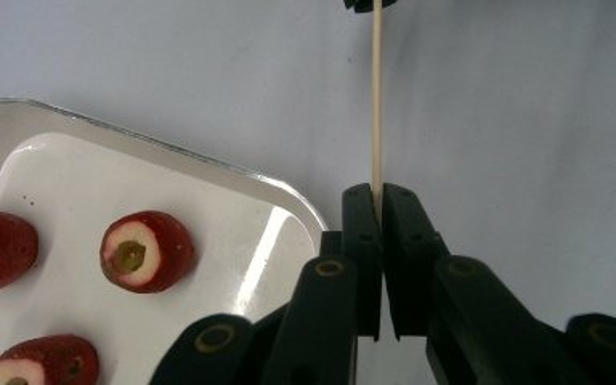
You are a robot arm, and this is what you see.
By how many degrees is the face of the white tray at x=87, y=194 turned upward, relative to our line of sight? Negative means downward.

4

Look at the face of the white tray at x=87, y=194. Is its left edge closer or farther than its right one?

farther

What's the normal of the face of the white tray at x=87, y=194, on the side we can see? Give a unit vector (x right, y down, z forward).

[-0.13, -0.06, -0.99]

